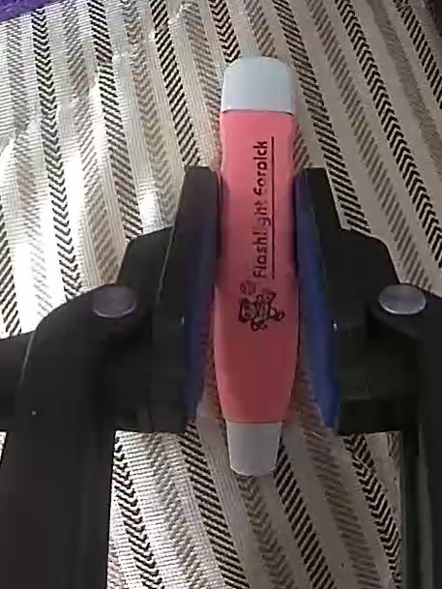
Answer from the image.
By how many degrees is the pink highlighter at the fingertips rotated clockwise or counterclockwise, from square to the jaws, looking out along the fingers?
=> 1° clockwise
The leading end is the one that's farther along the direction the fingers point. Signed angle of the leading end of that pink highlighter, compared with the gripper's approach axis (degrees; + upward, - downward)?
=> 47
